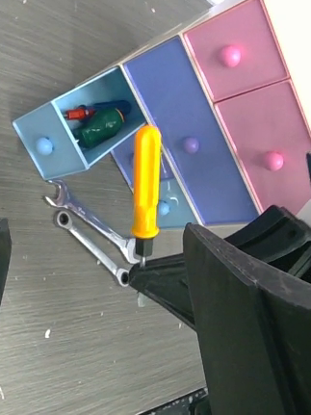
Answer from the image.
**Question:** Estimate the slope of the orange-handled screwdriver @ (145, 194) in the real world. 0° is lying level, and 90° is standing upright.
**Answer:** 20°

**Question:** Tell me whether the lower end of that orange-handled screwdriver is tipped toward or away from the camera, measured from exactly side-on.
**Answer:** Away from the camera

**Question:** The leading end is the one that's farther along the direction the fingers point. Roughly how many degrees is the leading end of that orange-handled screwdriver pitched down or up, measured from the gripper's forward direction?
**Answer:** 57° up

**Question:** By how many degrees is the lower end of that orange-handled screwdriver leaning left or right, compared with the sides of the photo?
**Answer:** 2° left

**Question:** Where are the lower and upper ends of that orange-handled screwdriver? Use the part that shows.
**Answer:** (143, 264) and (147, 125)

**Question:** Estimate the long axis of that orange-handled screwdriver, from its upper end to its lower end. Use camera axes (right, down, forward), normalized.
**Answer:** [-0.04, 0.94, 0.35]

